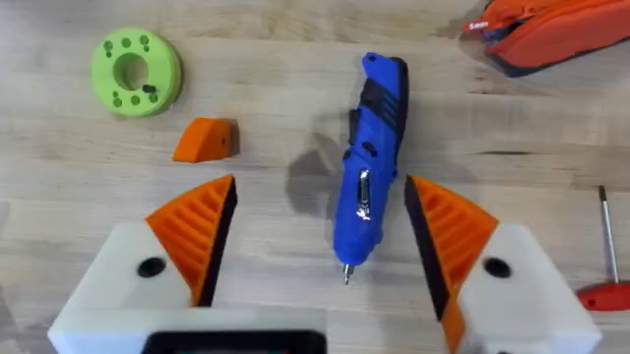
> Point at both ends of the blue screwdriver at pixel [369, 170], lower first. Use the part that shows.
[346, 283] and [391, 55]
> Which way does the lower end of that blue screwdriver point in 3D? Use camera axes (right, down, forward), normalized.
(-0.19, 0.98, 0.06)
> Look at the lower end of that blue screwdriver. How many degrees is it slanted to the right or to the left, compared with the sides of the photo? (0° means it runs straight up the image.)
11 degrees left
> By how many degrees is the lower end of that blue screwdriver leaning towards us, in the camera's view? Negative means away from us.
-1
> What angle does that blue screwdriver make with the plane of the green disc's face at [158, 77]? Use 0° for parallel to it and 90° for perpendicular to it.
3 degrees
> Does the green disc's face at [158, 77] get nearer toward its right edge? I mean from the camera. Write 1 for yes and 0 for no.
1
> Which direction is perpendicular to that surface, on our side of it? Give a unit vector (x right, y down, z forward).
(-0.09, 0.10, -0.99)
